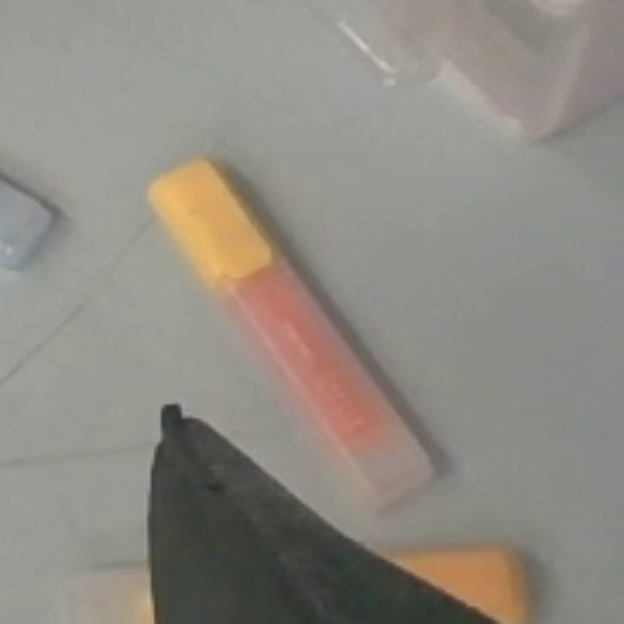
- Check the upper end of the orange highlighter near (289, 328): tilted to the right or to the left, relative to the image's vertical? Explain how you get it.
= Ends: upper (171, 170); lower (412, 493)
Result: to the left
